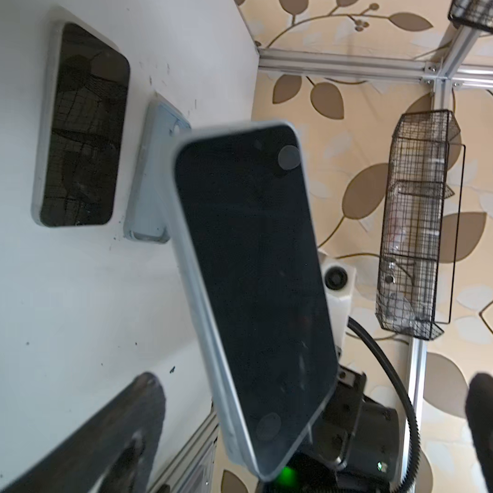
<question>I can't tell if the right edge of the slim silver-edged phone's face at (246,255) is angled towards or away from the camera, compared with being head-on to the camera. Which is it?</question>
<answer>away</answer>
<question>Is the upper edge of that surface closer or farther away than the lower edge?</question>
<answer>closer</answer>
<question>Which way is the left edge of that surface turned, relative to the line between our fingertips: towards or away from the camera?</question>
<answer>towards</answer>
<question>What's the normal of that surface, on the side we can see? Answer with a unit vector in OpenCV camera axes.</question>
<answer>x=0.66, y=0.13, z=-0.74</answer>
